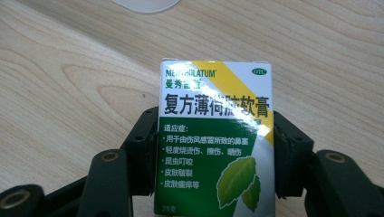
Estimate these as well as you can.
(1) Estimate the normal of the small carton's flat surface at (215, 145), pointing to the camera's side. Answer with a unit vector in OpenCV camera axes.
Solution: x=-0.01, y=-0.13, z=-0.99
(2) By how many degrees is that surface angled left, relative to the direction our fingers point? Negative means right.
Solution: 1
